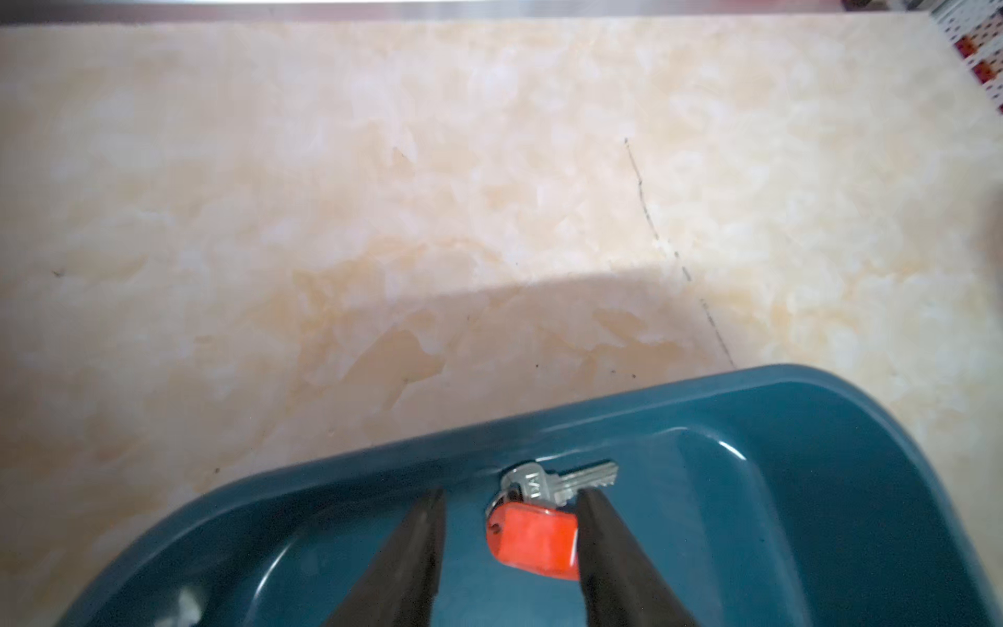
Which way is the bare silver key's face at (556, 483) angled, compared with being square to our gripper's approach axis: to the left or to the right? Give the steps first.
Normal (right, down, forward): [0.20, -0.25, -0.95]
Fingers: [0.01, -0.46, 0.89]
Result: right
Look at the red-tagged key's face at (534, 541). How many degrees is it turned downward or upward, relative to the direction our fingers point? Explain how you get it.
Normal (right, down, forward): [0.10, -0.29, -0.95]
Fingers: [0.01, -0.46, 0.89]
Result: 44° up
